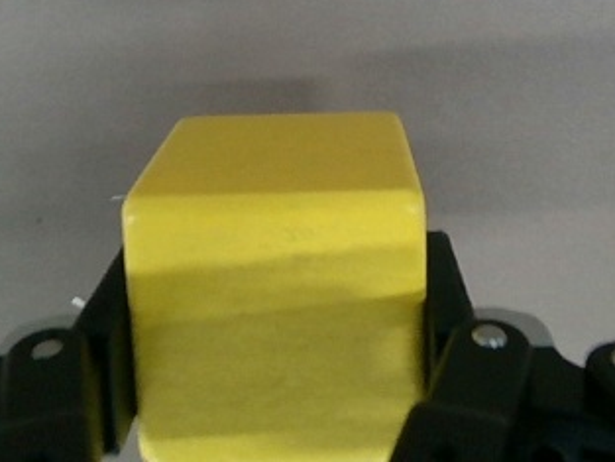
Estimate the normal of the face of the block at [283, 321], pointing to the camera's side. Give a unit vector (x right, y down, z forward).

x=-0.03, y=0.42, z=-0.91

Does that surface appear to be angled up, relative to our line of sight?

no

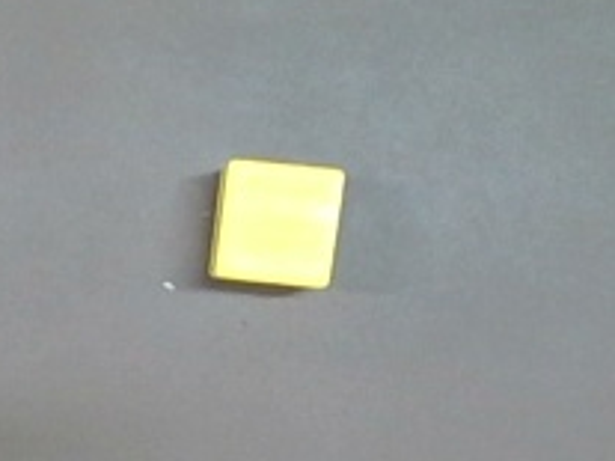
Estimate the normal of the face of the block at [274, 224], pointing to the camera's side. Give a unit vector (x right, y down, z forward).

x=0.08, y=0.03, z=-1.00

